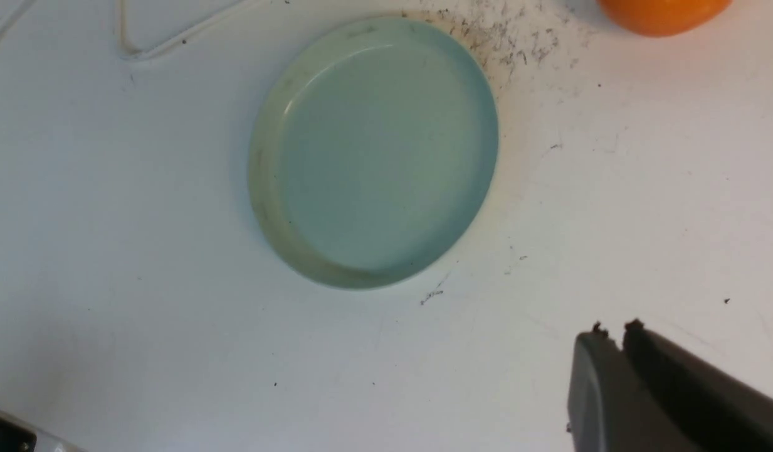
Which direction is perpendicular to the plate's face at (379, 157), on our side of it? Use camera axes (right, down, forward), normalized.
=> [-0.41, -0.18, -0.90]
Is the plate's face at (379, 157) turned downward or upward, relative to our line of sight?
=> Upward
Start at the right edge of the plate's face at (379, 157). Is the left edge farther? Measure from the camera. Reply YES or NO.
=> YES
